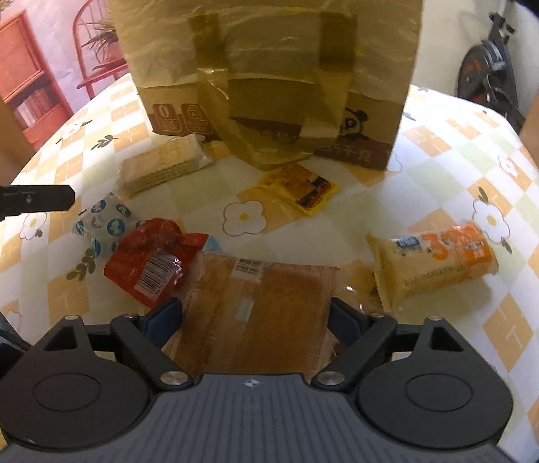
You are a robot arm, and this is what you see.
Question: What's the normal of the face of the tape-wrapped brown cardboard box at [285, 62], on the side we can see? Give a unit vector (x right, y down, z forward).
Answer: [-0.32, 0.80, -0.51]

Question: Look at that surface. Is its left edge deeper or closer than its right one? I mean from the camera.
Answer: Deeper.

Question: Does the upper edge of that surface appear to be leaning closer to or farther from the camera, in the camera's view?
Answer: Closer to the camera.

